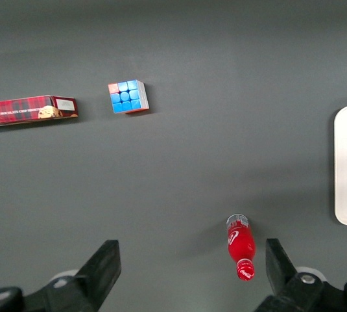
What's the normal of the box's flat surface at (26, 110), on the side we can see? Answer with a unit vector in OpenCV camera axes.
x=-0.13, y=0.19, z=-0.97
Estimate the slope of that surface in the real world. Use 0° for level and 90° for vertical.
3 deg
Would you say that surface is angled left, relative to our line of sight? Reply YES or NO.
YES
